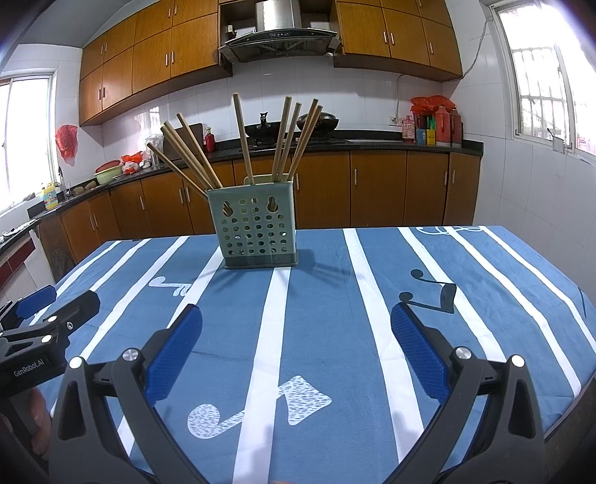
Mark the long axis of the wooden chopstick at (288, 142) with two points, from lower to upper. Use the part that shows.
(277, 182) and (299, 102)

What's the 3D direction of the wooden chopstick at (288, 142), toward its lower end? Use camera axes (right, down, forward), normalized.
[-0.26, 0.66, 0.70]

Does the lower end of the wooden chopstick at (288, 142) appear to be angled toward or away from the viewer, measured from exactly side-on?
away

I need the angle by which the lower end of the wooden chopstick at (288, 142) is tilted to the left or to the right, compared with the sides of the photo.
left by 15 degrees

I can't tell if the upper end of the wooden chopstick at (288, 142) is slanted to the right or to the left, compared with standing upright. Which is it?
right

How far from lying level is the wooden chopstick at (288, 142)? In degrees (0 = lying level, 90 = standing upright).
63 degrees

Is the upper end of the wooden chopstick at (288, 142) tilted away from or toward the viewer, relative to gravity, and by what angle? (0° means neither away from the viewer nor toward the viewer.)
toward by 22 degrees

